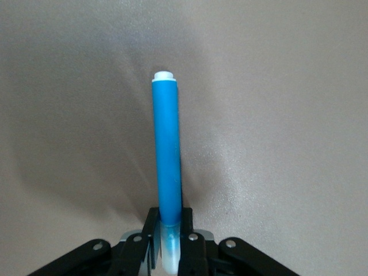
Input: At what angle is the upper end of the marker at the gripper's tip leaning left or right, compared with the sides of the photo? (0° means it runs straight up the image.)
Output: 2° left.
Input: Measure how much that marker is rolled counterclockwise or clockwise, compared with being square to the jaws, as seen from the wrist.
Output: 1° counterclockwise.
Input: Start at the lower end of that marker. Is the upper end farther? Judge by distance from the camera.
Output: No.
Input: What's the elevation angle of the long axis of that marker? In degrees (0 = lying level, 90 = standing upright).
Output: 1°.
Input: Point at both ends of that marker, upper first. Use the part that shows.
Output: (164, 71) and (172, 274)
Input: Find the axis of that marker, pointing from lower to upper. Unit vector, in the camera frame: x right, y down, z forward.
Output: [-0.03, -0.99, -0.14]
